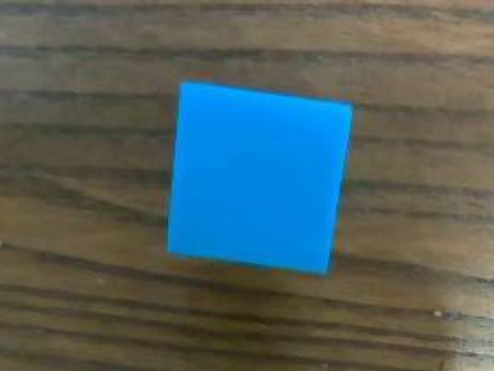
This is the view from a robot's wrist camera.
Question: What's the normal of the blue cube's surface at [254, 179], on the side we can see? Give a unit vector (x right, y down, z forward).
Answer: (-0.05, 0.05, -1.00)

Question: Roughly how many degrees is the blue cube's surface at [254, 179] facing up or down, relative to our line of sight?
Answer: 2 deg down.

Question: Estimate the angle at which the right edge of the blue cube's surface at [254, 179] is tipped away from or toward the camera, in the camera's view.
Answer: 2 deg toward.

